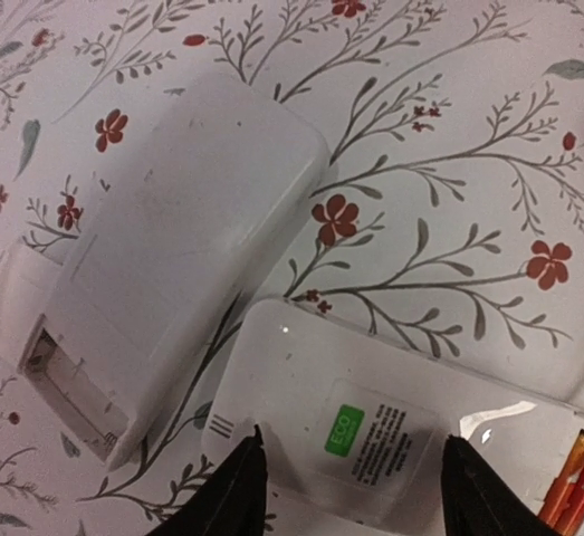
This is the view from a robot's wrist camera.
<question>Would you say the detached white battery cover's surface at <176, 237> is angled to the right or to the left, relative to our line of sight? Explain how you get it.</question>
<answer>Normal (right, down, forward): x=-0.13, y=-0.07, z=-0.99
Result: Left</answer>
